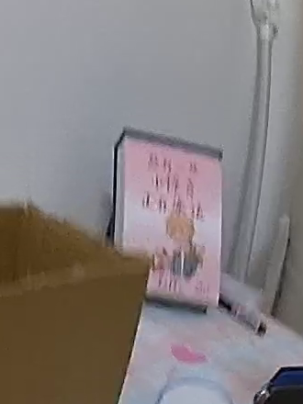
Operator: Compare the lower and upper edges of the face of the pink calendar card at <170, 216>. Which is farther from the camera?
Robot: upper
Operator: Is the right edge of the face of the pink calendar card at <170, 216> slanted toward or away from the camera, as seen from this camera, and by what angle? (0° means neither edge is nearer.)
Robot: 20° away
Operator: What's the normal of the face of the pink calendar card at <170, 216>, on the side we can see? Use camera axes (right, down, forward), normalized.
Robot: x=0.30, y=-0.25, z=-0.92
